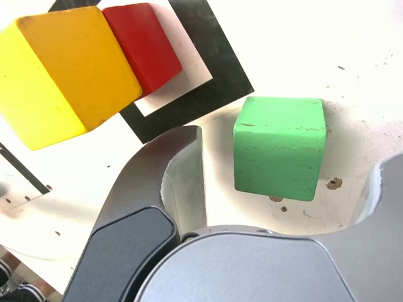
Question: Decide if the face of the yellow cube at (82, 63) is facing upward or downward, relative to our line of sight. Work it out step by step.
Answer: Normal (right, down, forward): [0.86, -0.16, -0.48]
Result: up

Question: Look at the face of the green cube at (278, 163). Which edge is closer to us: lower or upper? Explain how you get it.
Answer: Normal (right, down, forward): [-0.33, 0.53, -0.78]
Result: upper

